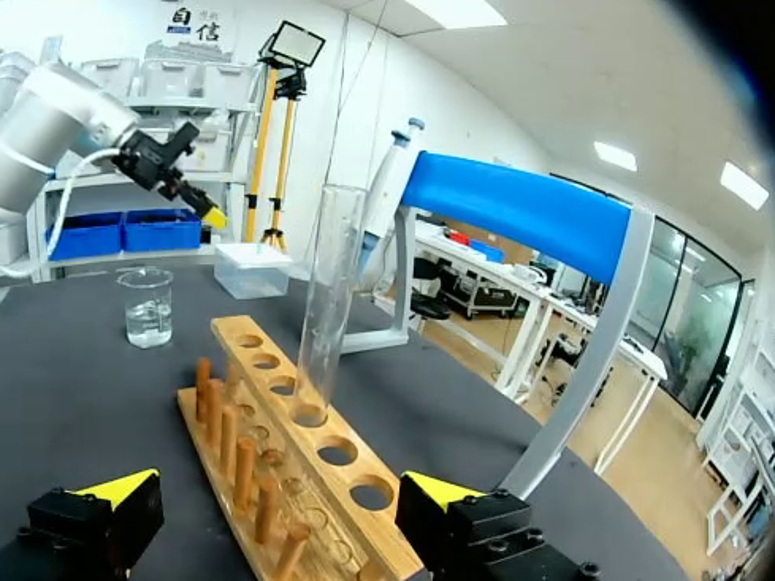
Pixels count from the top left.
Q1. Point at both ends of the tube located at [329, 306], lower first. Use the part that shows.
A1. [307, 426] and [348, 187]

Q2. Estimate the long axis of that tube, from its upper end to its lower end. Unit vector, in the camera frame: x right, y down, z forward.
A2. (-0.23, 0.94, 0.26)

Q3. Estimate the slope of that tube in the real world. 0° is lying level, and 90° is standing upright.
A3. 88 degrees

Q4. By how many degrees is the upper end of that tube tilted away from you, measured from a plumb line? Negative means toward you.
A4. 2

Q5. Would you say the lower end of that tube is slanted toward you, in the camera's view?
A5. no

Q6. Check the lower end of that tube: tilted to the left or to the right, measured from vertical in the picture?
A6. left

